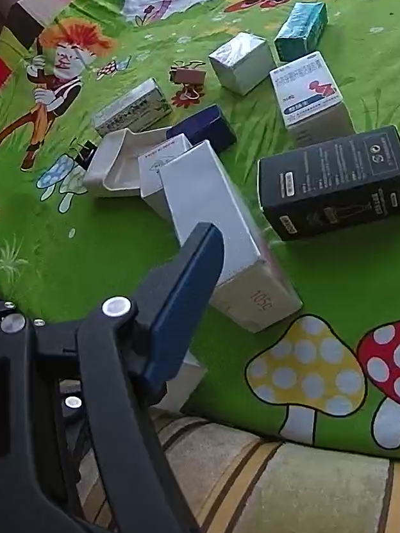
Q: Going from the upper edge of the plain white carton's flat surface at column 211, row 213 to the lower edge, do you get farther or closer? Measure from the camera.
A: closer
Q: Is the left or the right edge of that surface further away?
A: the left edge
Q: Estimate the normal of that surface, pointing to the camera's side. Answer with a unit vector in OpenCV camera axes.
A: x=-0.48, y=-0.40, z=-0.78
